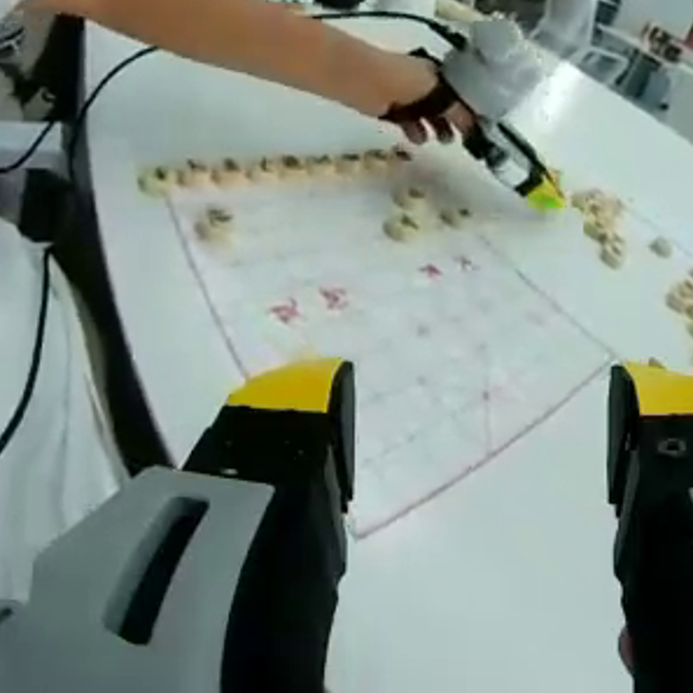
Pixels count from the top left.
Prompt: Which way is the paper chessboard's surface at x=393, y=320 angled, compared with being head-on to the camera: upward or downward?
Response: upward

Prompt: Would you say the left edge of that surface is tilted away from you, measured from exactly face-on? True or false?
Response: false

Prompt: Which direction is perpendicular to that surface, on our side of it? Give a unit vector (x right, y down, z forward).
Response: [0.21, -0.60, -0.77]

